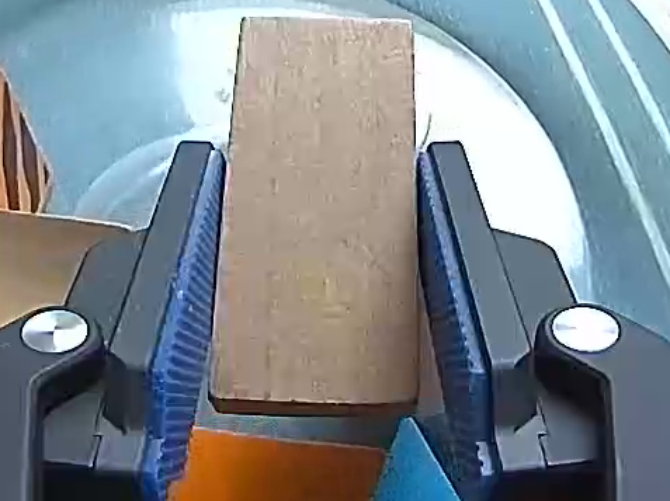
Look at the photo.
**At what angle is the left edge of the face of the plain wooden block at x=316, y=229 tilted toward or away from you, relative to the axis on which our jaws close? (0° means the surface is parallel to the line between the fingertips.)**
1° toward me

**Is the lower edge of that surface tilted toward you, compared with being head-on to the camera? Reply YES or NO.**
YES

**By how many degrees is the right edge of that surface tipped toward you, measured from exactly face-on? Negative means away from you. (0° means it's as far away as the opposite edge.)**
-1

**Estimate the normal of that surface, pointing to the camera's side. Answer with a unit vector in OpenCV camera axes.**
[0.03, -0.37, -0.93]

